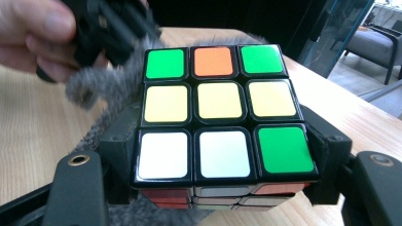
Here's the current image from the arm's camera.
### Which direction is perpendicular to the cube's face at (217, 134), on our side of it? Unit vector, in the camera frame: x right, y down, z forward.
(-0.02, -0.45, -0.89)

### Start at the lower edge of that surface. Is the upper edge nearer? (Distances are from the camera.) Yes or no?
No.

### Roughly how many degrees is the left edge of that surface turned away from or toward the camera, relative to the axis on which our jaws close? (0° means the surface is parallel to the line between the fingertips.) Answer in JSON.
{"direction": "away", "degrees": 3}

